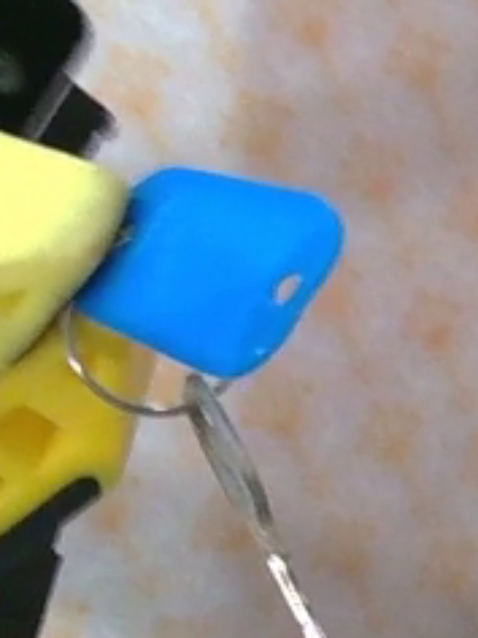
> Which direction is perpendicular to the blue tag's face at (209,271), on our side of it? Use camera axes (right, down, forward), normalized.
x=-0.70, y=-0.43, z=-0.56
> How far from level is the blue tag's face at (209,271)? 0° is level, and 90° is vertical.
41°
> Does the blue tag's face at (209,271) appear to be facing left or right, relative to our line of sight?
left
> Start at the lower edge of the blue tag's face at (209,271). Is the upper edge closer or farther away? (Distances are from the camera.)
farther away
